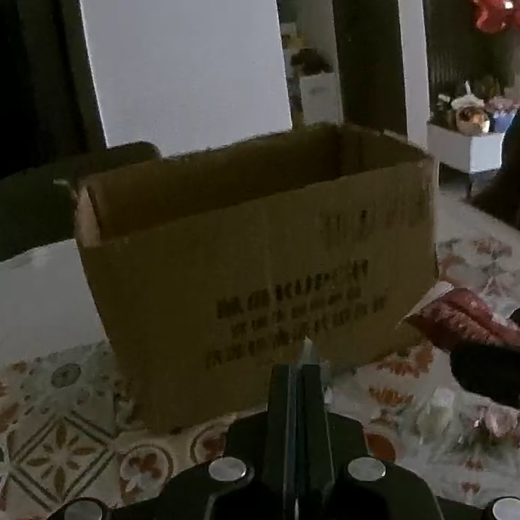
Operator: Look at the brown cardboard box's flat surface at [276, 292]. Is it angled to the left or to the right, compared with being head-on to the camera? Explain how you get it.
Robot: Normal (right, down, forward): [0.32, 0.43, -0.85]
Result: to the right
